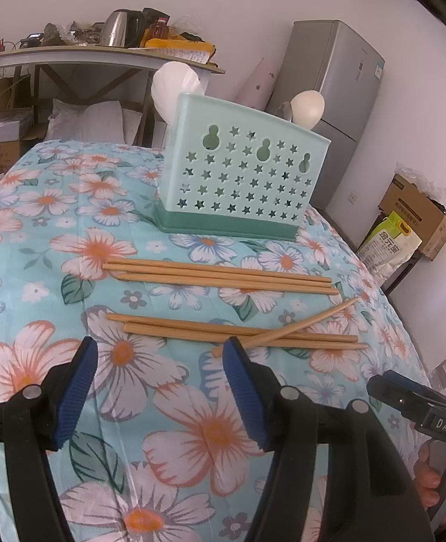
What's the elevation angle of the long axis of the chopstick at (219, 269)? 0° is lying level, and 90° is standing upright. 3°
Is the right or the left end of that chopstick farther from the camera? right
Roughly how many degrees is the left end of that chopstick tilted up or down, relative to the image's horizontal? up by 5°
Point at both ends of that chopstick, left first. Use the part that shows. (106, 259) and (331, 280)
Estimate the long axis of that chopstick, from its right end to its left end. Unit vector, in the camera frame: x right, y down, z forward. [-0.91, -0.08, -0.40]
